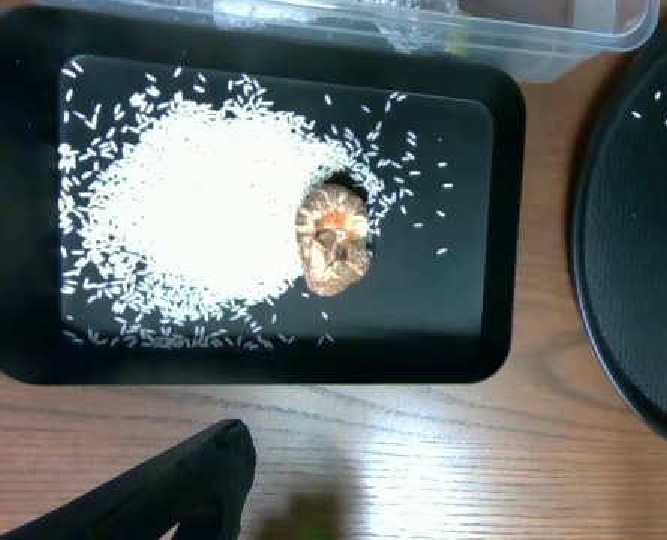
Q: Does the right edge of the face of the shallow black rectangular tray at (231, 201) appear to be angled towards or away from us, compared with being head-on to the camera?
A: towards
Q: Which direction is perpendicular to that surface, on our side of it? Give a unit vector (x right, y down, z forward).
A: (-0.08, 0.10, -0.99)
